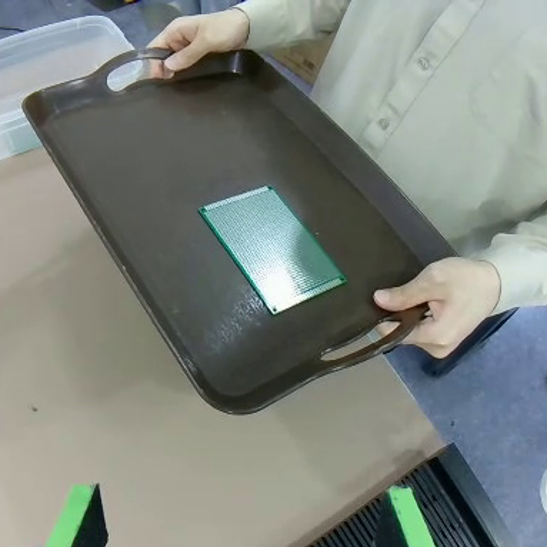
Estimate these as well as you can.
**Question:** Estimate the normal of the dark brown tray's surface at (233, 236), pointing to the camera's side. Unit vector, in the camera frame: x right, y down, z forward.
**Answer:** x=0.25, y=-0.56, z=-0.79

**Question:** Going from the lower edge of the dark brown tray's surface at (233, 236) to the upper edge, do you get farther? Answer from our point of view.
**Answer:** yes

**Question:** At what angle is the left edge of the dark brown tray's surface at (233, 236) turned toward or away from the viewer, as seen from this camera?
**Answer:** 13 degrees toward

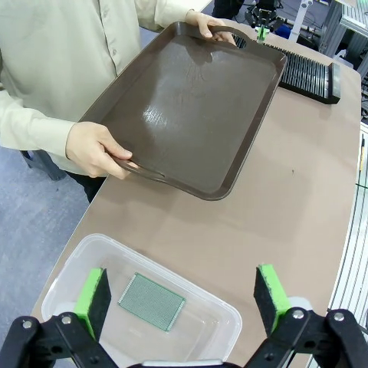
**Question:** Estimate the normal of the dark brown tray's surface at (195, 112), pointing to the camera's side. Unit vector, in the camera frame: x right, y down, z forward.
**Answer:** x=-0.04, y=-0.40, z=-0.92

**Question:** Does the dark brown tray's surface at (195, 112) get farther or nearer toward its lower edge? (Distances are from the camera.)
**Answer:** nearer

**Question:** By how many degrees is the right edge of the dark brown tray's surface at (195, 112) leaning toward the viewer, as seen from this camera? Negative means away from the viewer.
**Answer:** 0

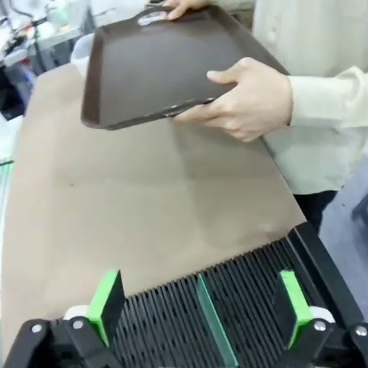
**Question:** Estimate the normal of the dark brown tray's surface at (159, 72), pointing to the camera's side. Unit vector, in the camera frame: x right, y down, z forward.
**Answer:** x=-0.11, y=-0.58, z=-0.81

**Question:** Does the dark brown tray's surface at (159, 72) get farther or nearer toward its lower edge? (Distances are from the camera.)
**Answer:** nearer

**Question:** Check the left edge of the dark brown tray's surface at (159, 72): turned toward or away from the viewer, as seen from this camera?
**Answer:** away

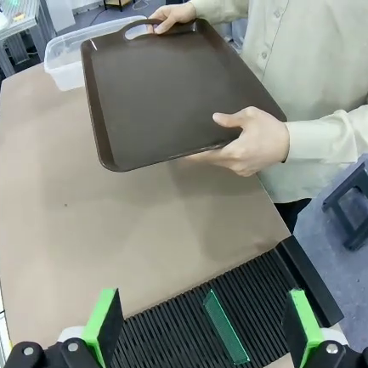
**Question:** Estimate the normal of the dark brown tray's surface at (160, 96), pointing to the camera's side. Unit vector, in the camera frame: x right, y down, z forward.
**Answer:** x=0.00, y=-0.55, z=-0.84

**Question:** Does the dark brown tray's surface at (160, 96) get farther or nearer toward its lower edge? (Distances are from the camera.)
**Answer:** nearer

